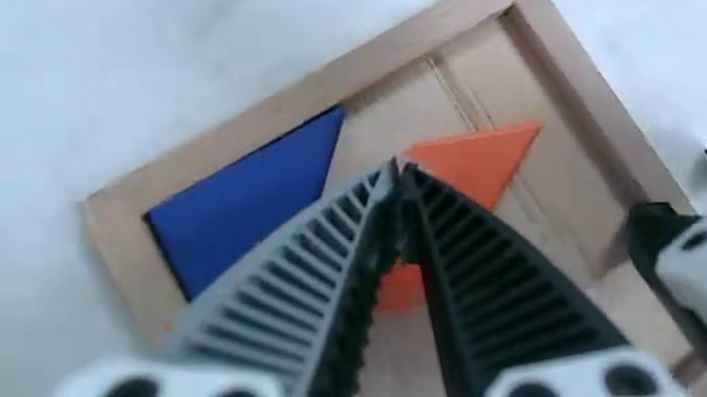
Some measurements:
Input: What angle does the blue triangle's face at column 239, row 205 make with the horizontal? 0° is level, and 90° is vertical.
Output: 1°
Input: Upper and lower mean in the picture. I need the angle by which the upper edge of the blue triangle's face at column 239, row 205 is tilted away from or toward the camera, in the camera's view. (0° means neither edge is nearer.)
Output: away from the camera by 3°
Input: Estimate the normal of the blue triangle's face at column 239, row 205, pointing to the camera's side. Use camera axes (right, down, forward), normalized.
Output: (0.02, -0.06, -1.00)
